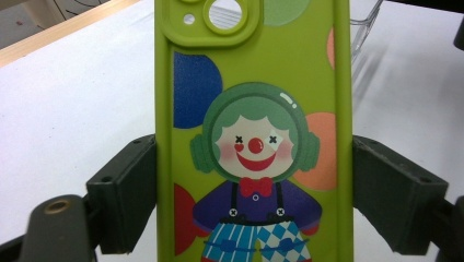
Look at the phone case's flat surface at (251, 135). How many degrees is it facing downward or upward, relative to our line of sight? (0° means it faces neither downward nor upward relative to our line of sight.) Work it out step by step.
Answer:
Normal (right, down, forward): [-0.02, 0.05, -1.00]
Result: downward by 4 degrees
